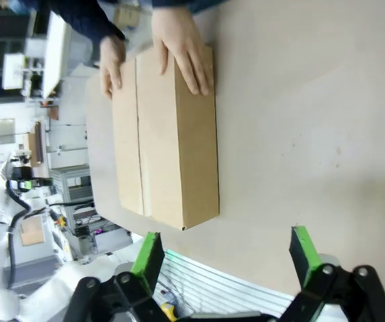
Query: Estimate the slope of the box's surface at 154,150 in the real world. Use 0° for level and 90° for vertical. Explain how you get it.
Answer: Normal (right, down, forward): [-0.70, 0.13, -0.70]
Up: [-0.72, 0.12, -0.68]
Result: 2 degrees.
